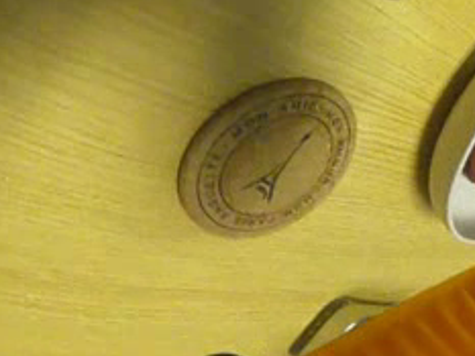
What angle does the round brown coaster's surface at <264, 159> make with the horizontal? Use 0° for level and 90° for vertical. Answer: 1 degree.
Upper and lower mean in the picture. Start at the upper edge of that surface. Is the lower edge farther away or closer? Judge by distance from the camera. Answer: Farther away.
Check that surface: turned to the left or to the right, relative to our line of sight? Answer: Right.
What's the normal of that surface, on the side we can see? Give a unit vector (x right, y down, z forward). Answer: x=0.51, y=0.55, z=-0.66
